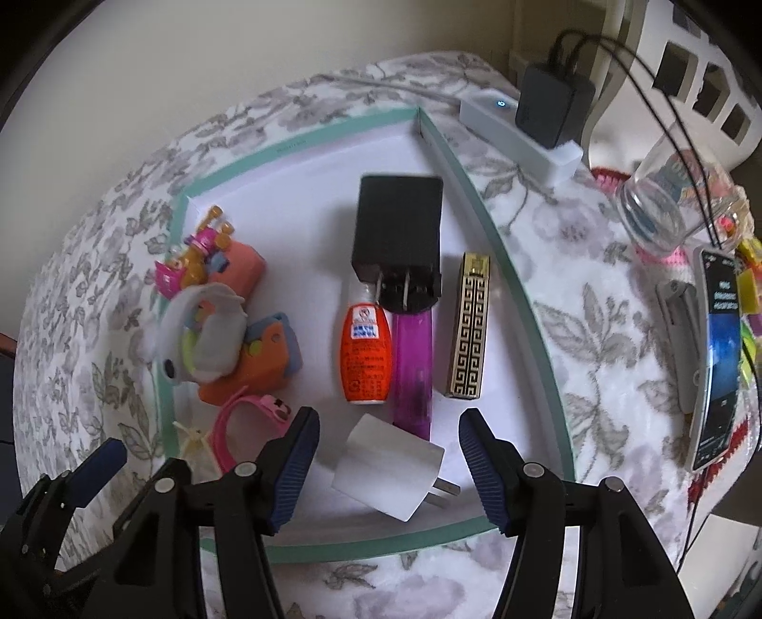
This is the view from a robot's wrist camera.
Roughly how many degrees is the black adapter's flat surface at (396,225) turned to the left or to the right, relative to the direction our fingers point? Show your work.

Normal (right, down, forward): (-0.11, -0.24, -0.96)
Fingers: (0.02, -0.17, 0.99)
Result: 6 degrees left

